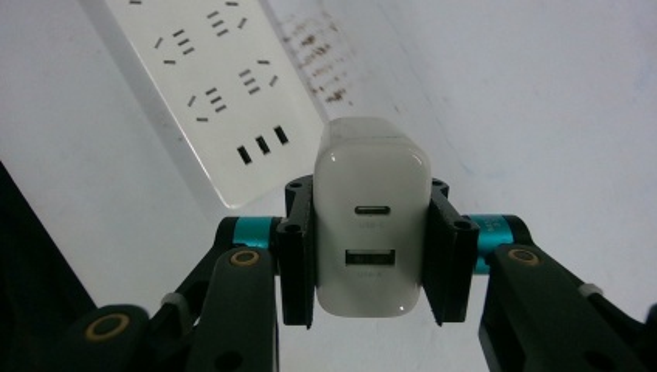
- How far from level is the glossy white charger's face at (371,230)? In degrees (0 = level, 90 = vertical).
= 12°
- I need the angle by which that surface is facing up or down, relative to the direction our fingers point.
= Up by 1°
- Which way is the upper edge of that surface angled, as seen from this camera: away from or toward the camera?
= Toward the camera
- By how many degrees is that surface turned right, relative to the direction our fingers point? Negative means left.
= -1
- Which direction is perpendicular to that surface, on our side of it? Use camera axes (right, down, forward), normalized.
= (0.00, 0.29, -0.96)
